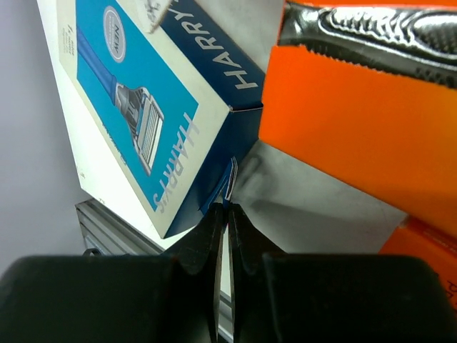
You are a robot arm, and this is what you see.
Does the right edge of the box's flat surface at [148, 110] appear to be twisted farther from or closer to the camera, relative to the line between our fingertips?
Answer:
closer to the camera
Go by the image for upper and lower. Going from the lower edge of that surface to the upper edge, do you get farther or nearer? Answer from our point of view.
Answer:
nearer
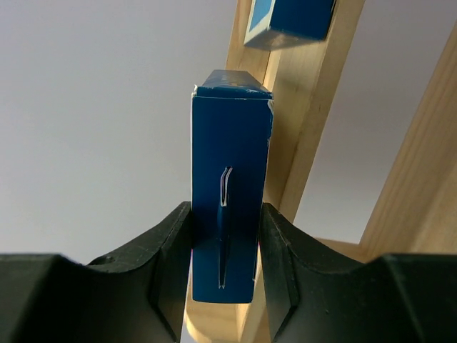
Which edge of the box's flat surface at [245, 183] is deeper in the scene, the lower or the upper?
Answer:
the lower edge
